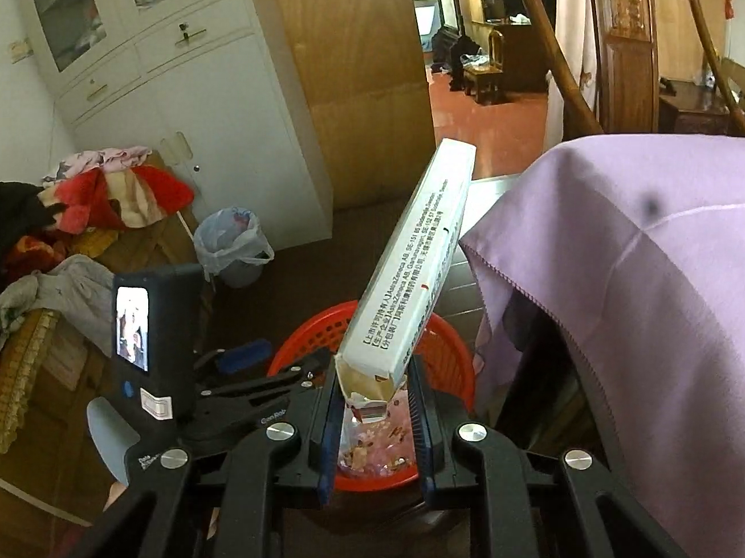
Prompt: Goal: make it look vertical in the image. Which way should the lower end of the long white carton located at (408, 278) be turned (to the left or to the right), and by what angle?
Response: turn it 23° right

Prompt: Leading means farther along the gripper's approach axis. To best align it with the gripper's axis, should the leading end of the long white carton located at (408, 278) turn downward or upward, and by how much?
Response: turn it 41° down

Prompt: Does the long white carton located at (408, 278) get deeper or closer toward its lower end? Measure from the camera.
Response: closer

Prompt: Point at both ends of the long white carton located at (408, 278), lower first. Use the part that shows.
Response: (348, 414) and (464, 142)

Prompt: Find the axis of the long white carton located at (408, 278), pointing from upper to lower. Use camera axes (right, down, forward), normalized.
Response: [-0.38, 0.76, -0.52]

